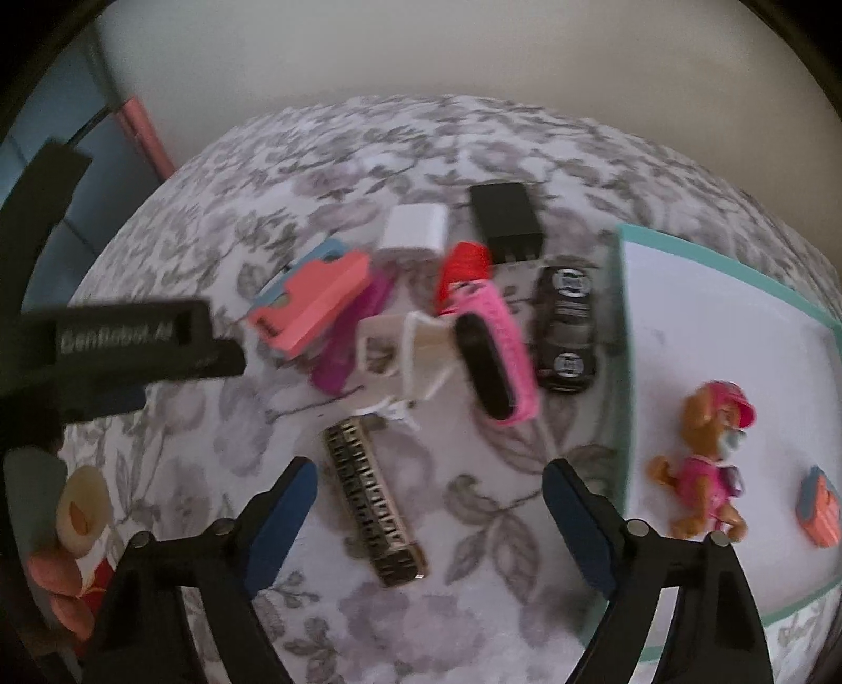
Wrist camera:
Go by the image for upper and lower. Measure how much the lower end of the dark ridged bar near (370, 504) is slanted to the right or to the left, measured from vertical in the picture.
To the right by 23°.
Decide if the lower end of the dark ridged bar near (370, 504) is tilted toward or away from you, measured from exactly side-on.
Toward me.
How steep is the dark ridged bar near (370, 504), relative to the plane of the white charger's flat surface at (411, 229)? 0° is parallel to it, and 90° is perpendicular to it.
3°.
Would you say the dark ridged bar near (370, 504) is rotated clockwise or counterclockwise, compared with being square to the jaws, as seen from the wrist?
Counterclockwise.
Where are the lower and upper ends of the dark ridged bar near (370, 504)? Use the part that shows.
(407, 584) and (337, 421)
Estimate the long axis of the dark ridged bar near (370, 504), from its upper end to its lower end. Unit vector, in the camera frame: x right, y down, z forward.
[0.42, 0.74, -0.52]
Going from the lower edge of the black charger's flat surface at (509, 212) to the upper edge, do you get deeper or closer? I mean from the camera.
Deeper.
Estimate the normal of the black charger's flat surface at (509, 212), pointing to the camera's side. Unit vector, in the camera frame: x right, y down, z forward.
[-0.13, -0.40, -0.91]
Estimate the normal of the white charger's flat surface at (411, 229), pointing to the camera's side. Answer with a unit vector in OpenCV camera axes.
[-0.16, -0.46, -0.88]
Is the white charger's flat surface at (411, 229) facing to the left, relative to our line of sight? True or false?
True.
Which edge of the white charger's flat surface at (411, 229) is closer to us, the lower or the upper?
The lower edge.
